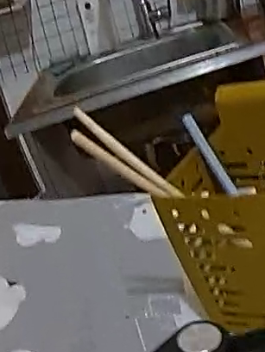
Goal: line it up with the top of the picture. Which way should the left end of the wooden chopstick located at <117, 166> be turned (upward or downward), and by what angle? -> Turn it downward by 34°
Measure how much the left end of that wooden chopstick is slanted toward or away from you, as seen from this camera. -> Toward me by 15°
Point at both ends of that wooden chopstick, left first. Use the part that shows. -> <70, 133> and <166, 198>
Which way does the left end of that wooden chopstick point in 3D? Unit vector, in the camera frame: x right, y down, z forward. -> (-0.82, -0.49, -0.29)
